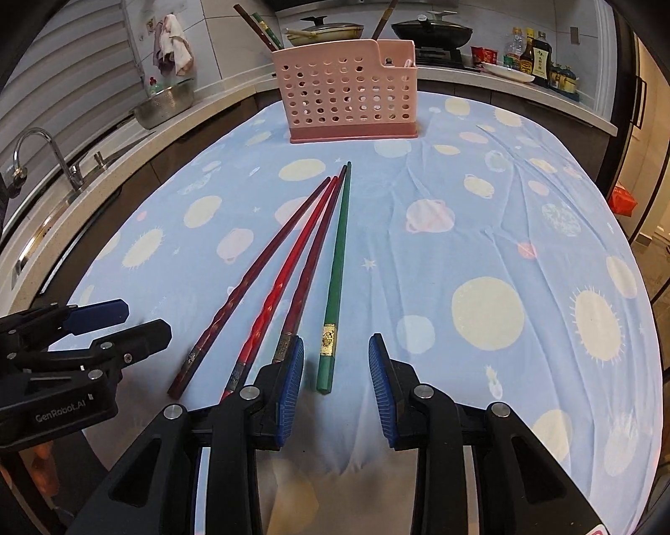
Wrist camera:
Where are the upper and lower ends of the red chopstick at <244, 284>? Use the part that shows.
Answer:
<330, 177> and <171, 398>
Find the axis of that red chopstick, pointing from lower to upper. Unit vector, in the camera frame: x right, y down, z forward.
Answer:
(0.41, -0.72, 0.55)
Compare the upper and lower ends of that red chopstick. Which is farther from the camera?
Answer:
Upper
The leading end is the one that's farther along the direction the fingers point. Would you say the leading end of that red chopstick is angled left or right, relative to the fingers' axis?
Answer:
Right
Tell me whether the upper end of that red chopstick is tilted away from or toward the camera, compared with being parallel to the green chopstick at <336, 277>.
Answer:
Toward
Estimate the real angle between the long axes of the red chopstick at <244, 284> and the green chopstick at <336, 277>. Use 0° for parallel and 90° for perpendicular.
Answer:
19 degrees
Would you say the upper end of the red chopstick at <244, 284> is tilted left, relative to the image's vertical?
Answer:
No
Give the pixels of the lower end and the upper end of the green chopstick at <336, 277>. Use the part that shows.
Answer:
<322, 394> and <349, 161>
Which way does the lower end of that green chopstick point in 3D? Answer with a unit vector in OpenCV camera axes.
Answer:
(-0.09, 0.75, -0.65)
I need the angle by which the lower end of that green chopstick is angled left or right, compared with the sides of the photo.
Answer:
7 degrees left
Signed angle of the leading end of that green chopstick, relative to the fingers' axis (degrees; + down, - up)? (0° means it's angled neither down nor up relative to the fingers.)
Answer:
-37
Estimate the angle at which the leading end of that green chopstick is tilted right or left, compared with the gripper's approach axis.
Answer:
6 degrees right
